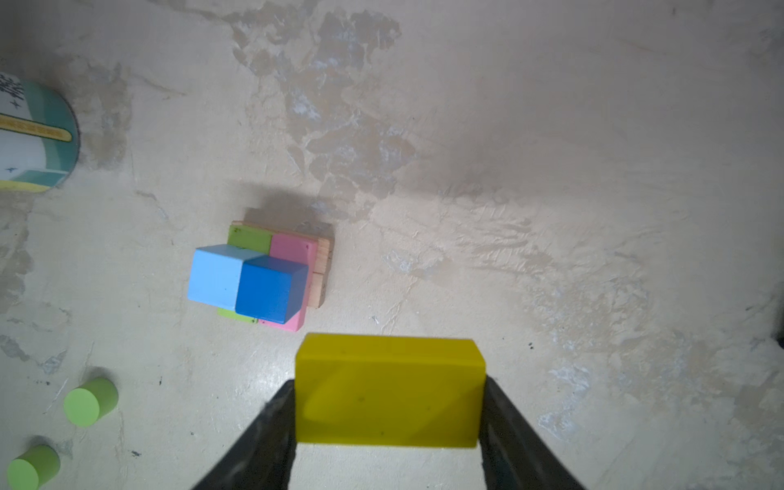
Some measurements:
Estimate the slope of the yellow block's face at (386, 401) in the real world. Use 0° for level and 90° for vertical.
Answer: 3 degrees.
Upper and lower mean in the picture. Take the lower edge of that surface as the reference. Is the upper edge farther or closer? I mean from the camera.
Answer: Closer.
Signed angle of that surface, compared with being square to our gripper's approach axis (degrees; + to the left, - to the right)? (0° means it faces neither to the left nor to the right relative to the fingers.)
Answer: 0
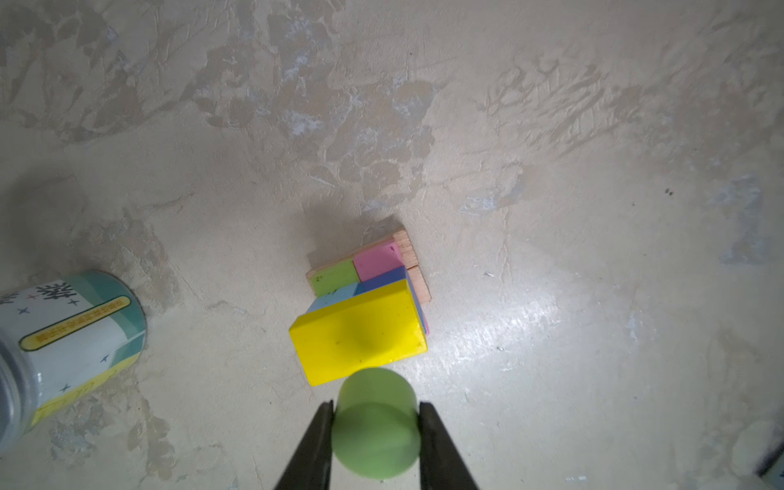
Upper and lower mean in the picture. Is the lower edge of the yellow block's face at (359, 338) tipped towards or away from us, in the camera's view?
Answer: Away.
